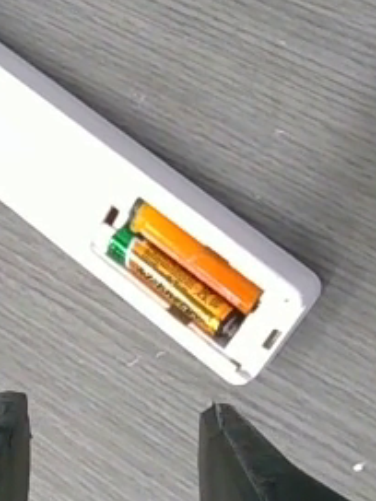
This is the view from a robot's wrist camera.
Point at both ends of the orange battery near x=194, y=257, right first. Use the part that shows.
x=257, y=304 and x=132, y=210
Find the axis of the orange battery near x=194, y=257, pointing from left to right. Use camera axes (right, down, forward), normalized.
x=0.77, y=0.58, z=-0.26
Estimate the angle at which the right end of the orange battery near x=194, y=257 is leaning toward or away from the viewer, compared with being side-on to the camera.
toward the viewer by 14°
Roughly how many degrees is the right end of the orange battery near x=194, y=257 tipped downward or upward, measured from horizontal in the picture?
downward by 37°
